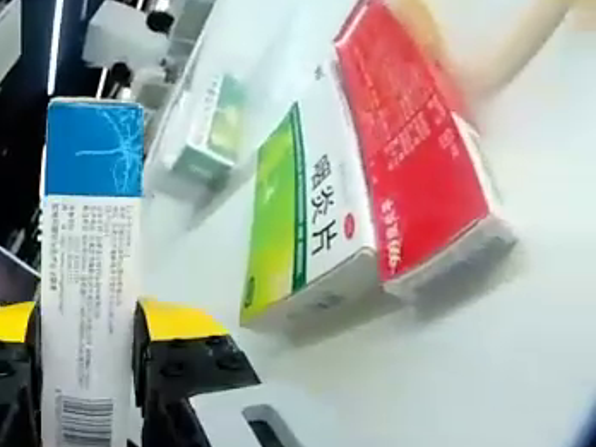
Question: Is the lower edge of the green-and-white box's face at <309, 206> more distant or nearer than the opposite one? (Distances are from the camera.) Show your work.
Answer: Normal (right, down, forward): x=-0.78, y=-0.37, z=-0.50
Result: nearer

